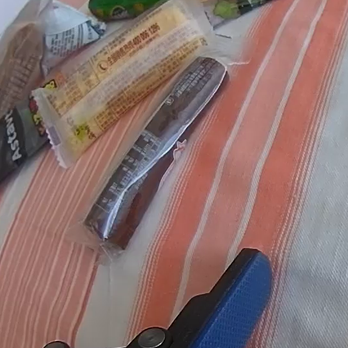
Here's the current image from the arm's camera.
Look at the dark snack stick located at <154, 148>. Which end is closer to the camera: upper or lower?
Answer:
The lower end
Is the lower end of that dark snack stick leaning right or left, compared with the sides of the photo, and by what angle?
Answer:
31 degrees left
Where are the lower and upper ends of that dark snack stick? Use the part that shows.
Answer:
<103, 243> and <215, 59>
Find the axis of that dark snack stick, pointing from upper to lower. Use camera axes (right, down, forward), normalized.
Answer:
(-0.50, 0.82, -0.27)
